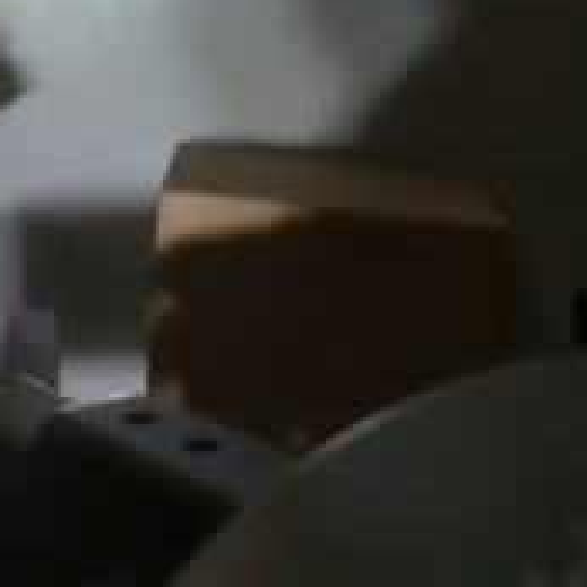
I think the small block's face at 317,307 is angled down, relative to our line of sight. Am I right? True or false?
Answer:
true
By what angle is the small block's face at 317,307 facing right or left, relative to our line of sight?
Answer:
4 degrees right
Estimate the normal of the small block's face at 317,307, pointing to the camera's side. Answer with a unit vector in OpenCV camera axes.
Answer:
[0.05, 0.25, -0.97]
